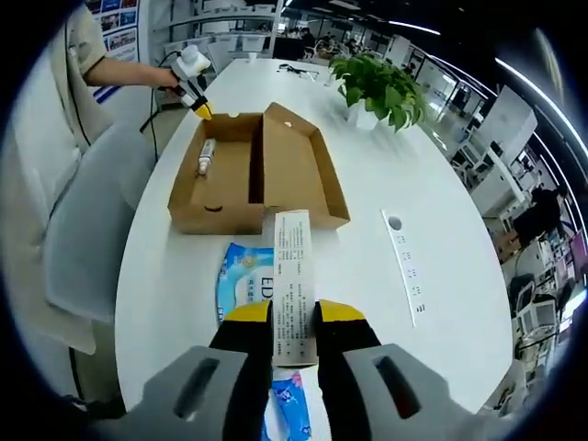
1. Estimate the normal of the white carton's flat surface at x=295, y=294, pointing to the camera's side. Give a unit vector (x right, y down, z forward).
(-0.03, -0.55, -0.83)
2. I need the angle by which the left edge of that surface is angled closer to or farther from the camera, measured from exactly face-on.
1° farther
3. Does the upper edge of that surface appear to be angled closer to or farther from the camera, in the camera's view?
Farther
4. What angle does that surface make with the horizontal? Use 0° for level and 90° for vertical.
11°
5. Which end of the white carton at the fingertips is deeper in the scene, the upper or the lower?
Upper
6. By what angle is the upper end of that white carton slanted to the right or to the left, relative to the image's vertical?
0°
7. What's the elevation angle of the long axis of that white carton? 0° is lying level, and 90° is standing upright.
1°
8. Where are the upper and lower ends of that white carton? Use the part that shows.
x=292, y=210 and x=293, y=366
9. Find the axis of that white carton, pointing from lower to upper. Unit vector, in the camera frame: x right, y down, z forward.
(-0.01, -0.83, 0.56)
